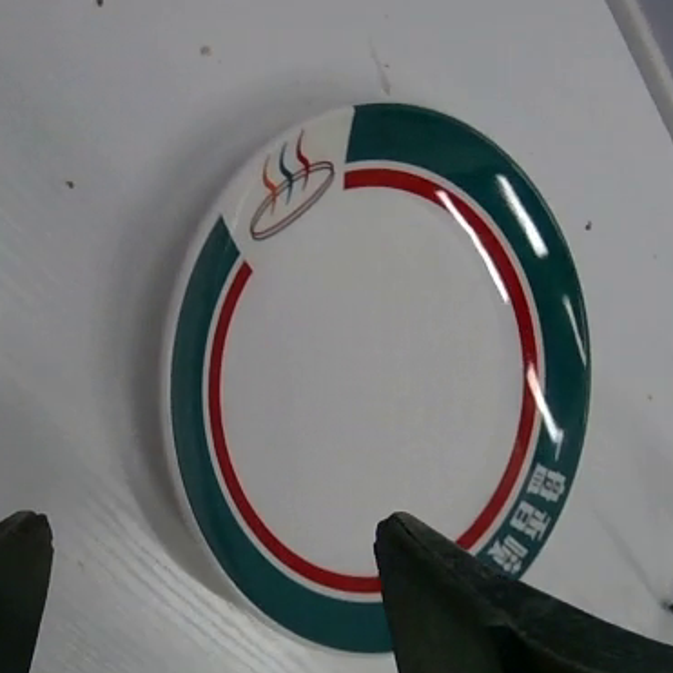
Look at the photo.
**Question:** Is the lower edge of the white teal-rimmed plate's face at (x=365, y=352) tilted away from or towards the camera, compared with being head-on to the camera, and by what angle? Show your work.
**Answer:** Normal (right, down, forward): x=0.59, y=-0.07, z=-0.80
Result: 4° towards

